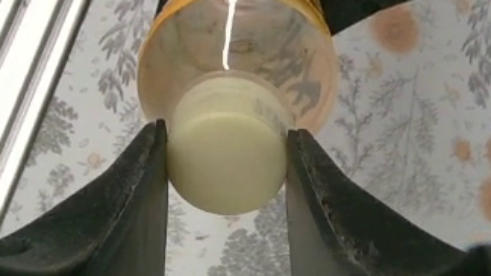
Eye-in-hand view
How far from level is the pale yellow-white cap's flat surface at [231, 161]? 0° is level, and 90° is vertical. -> 42 deg.
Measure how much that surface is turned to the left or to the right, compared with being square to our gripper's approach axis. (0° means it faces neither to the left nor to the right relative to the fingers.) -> 0 deg.
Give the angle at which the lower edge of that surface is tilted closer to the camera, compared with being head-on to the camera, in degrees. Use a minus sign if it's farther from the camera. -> -33
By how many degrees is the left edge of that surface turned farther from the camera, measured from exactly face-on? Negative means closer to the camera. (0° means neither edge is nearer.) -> 1
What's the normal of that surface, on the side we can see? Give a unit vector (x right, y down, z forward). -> [0.01, 0.51, -0.86]
